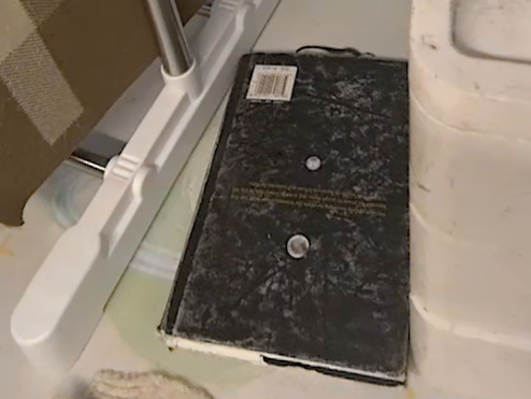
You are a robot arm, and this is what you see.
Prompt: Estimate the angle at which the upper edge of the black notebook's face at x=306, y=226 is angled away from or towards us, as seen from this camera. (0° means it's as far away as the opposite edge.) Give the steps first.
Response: Normal (right, down, forward): x=-0.08, y=-0.52, z=-0.85
Result: Away by 30°.

